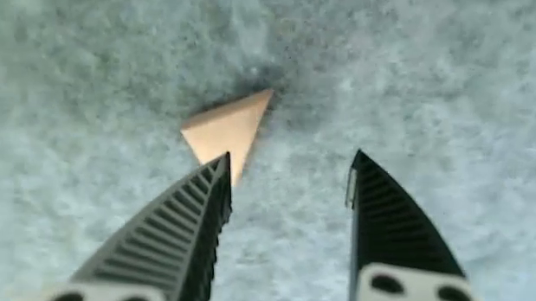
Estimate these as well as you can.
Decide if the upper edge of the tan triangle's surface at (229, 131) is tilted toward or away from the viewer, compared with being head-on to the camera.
Toward the viewer.

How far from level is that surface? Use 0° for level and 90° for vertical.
3 deg.

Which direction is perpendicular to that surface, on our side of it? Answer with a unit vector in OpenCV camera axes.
(0.00, 0.49, -0.87)

